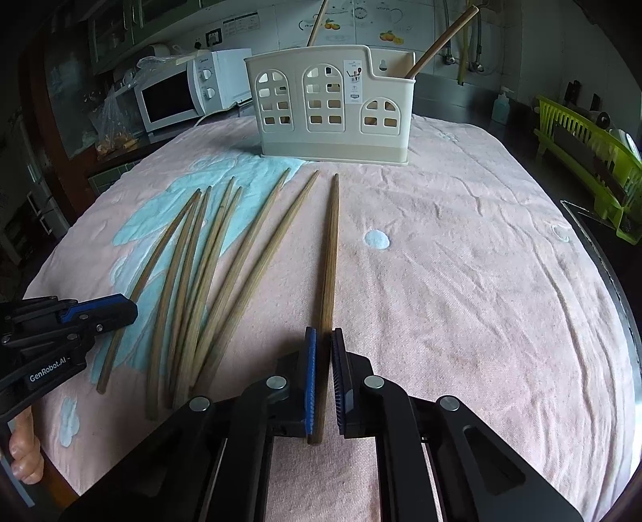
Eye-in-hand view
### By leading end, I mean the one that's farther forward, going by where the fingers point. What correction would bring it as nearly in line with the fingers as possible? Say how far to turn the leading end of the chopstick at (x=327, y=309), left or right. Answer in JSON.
{"turn": "left", "degrees": 5}

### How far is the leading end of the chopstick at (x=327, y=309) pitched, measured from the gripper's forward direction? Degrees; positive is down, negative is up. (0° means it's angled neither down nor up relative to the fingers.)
-35

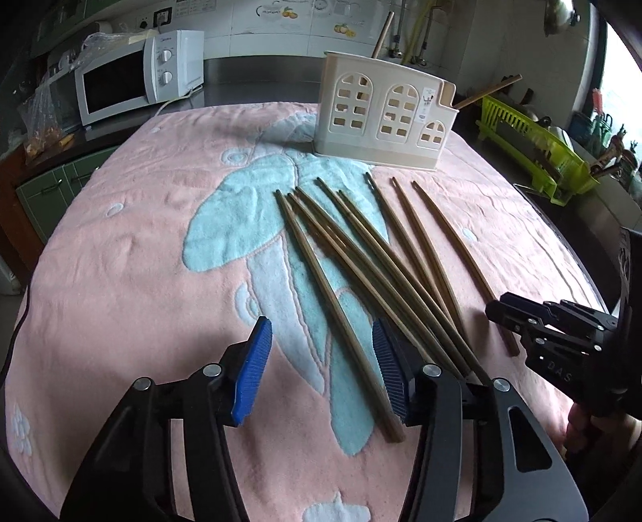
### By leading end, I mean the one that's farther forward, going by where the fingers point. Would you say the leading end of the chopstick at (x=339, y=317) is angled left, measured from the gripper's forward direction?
Yes.

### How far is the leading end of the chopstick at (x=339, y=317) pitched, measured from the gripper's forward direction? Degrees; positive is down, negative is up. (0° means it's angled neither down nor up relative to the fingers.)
-38

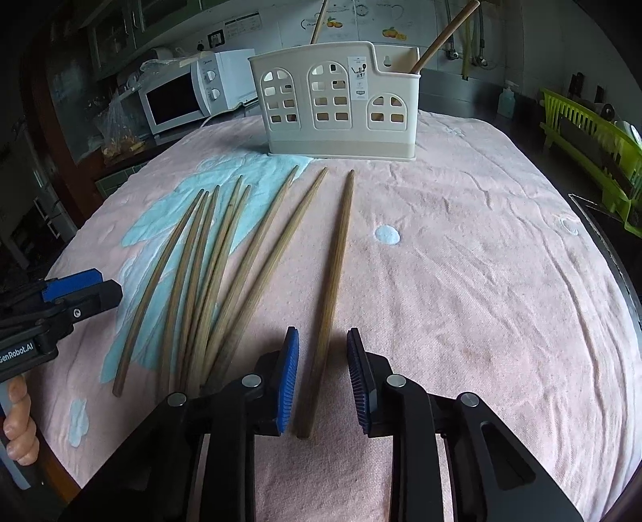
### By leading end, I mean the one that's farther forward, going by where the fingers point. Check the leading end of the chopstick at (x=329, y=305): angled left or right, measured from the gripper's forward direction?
Right.

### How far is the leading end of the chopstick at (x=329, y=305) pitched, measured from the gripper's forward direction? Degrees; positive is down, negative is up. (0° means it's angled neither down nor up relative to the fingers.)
-37

